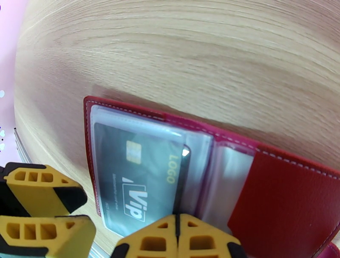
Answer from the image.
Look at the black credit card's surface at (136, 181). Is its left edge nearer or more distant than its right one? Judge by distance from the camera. more distant
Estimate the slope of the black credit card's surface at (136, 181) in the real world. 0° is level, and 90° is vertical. 7 degrees
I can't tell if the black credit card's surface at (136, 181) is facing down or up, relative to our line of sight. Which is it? down
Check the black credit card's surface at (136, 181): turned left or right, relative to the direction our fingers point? left
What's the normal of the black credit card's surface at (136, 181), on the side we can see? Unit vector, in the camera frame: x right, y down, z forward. (-0.40, 0.24, -0.89)
